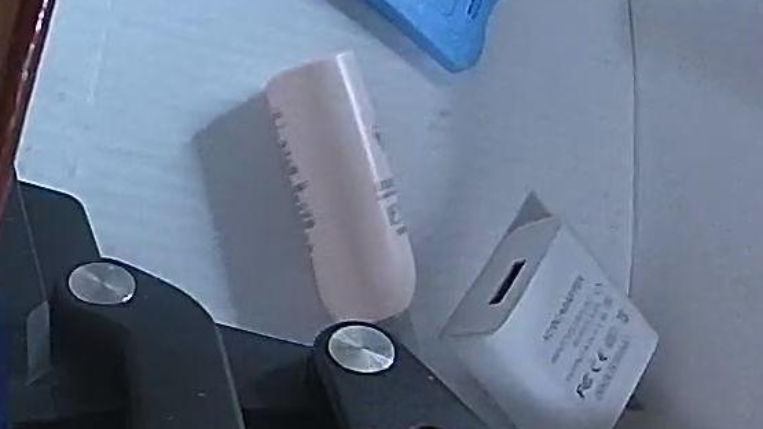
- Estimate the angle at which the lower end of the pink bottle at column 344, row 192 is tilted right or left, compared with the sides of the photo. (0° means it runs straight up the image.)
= right by 16 deg
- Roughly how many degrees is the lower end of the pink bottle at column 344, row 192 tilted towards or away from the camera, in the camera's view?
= towards by 3 deg
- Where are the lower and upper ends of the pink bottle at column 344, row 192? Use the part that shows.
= column 379, row 322 and column 303, row 64
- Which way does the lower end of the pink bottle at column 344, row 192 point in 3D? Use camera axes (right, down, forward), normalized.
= [0.32, 0.95, -0.01]
